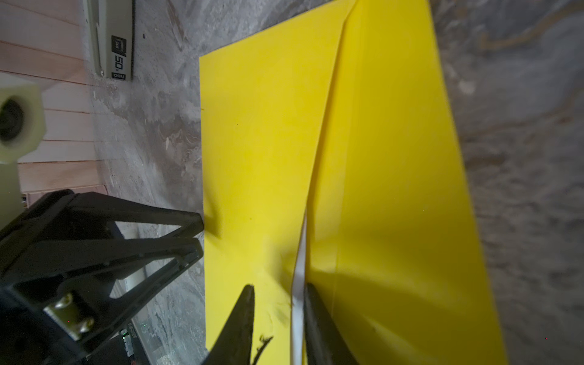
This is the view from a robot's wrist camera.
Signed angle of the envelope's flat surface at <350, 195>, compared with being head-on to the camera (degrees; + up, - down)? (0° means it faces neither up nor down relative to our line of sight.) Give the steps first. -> Normal (right, down, forward): (-0.61, 0.13, -0.78)
Result: -11
